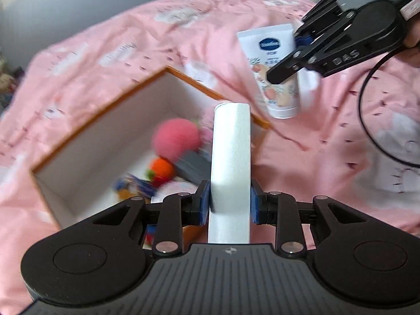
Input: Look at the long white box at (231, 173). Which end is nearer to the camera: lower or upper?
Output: lower
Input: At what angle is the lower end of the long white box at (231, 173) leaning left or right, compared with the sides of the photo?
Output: left by 3°
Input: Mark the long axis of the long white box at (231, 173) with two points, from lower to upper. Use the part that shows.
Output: (227, 244) and (234, 102)
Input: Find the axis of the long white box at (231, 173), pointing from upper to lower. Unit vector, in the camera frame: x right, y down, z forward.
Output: [-0.08, 0.96, -0.27]
